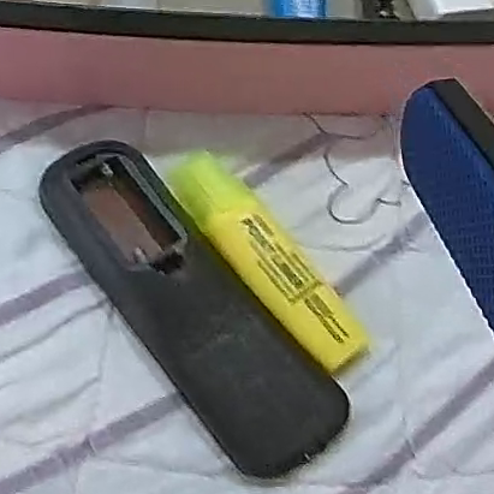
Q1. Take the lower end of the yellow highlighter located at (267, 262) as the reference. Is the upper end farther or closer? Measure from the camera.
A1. farther

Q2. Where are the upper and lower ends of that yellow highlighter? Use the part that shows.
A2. (183, 160) and (353, 360)

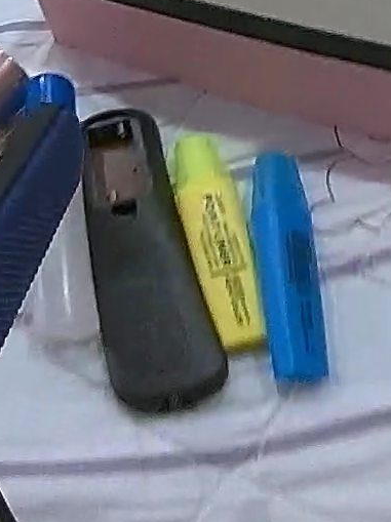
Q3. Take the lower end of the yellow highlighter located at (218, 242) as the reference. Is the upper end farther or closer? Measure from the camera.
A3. farther

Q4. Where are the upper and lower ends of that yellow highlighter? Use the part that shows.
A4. (191, 134) and (248, 348)

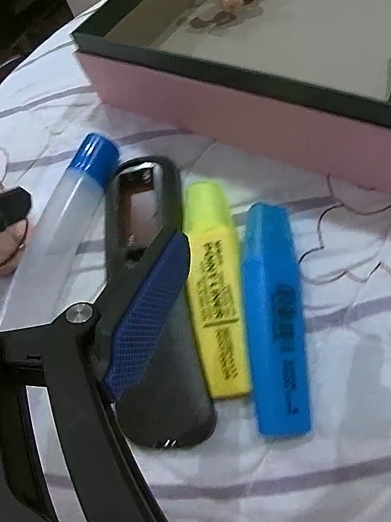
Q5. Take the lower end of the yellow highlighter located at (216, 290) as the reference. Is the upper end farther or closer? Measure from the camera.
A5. farther

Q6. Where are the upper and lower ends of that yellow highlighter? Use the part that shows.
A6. (209, 181) and (229, 397)

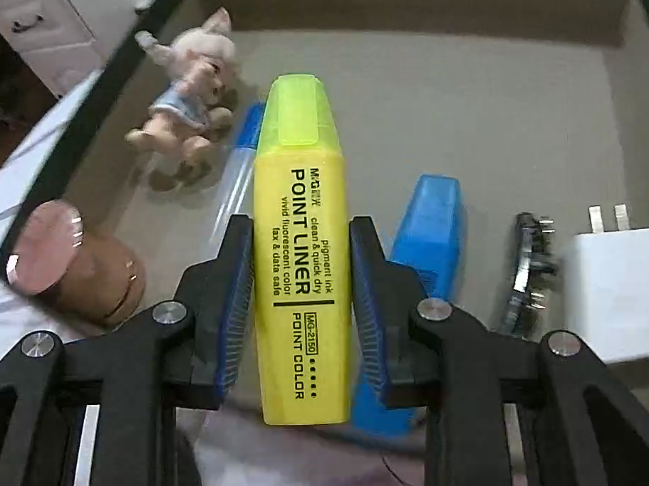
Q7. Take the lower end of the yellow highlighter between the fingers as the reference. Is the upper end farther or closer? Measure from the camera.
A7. farther

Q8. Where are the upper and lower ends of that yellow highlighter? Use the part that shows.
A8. (298, 74) and (304, 426)

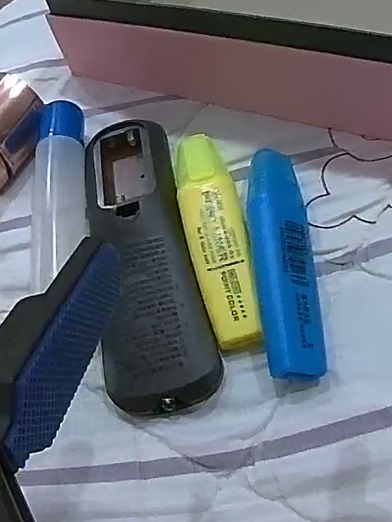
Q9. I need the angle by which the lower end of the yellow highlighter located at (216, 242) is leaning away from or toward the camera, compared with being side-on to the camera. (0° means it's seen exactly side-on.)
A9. toward the camera by 33 degrees

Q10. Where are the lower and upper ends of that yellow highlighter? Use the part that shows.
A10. (243, 347) and (193, 135)

